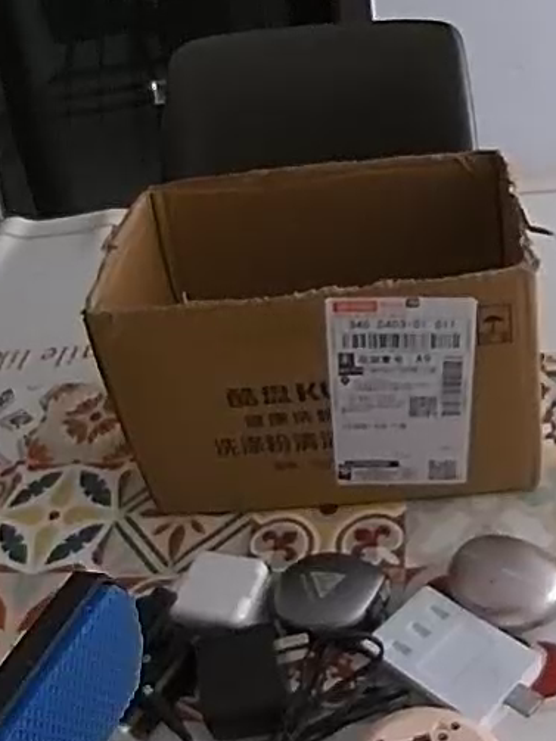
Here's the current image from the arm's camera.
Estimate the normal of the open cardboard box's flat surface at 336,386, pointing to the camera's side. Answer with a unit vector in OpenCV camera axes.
[-0.12, 0.61, -0.78]
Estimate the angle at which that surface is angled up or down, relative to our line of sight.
Down by 39 deg.
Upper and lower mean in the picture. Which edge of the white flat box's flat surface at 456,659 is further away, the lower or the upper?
The upper edge.
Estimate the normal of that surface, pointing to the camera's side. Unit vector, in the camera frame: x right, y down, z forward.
[-0.22, -0.79, -0.58]
